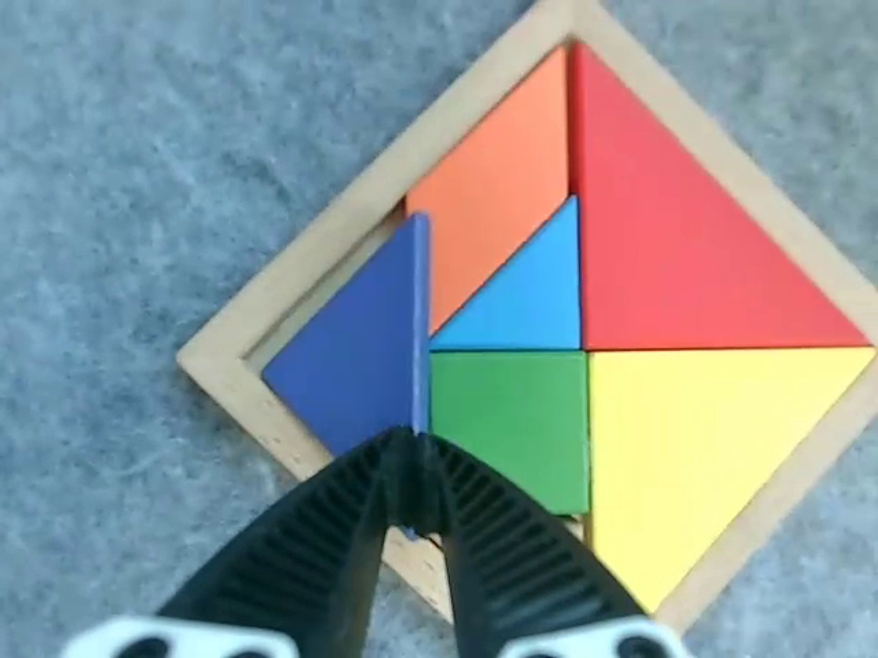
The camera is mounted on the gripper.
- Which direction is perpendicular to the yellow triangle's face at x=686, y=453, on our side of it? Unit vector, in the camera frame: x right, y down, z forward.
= x=0.11, y=-0.02, z=-0.99
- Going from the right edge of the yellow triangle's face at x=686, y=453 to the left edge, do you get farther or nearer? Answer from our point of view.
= Nearer
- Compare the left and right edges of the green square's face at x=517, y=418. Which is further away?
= Right
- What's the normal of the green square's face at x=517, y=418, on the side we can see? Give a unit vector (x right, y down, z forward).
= x=0.08, y=-0.02, z=-1.00
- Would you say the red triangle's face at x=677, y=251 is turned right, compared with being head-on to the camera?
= Yes
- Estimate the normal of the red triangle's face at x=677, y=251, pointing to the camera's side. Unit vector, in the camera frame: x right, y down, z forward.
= x=0.10, y=-0.05, z=-0.99
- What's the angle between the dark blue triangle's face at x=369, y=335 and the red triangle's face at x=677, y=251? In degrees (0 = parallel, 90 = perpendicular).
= 31°
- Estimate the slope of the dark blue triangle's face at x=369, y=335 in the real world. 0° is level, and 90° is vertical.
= 30°
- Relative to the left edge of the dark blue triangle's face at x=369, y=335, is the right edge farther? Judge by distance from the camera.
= No
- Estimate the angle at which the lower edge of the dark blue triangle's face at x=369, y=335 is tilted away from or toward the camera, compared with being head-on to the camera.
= 1° toward
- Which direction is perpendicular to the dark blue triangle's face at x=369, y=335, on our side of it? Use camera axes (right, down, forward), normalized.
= x=-0.43, y=-0.03, z=-0.90
